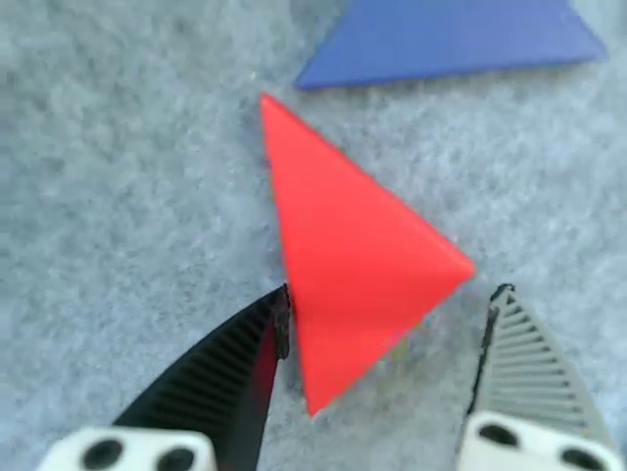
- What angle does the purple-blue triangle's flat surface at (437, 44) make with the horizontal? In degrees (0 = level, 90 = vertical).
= 2 degrees
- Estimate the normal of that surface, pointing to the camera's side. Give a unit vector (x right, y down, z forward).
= x=-0.01, y=0.46, z=-0.89
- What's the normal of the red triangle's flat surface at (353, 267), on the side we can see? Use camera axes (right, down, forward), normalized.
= x=-0.11, y=0.37, z=-0.92
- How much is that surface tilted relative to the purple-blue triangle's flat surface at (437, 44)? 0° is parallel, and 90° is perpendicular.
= 8 degrees
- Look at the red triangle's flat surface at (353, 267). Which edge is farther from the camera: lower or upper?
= Lower
